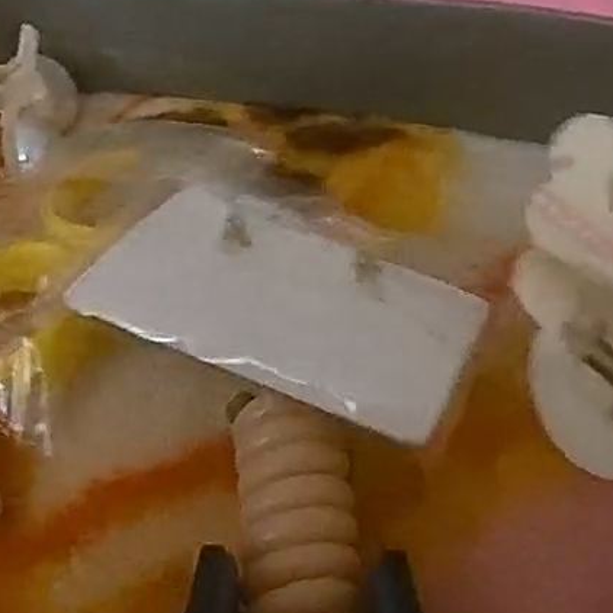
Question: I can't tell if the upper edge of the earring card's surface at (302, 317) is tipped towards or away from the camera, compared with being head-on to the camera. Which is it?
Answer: away from the camera

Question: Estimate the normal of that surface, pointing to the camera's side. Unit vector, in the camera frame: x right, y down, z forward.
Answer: [0.06, -0.63, -0.77]

